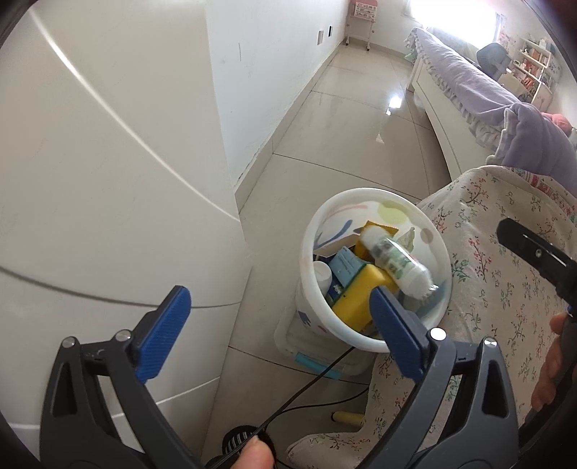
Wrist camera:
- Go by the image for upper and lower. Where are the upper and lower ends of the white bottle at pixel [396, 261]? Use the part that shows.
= [363, 227] and [428, 296]
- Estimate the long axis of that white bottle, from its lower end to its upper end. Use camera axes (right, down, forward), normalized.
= (-0.25, -0.51, 0.82)
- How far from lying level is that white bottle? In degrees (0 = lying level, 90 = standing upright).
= 29 deg
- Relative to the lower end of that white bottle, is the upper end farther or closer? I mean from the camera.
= farther
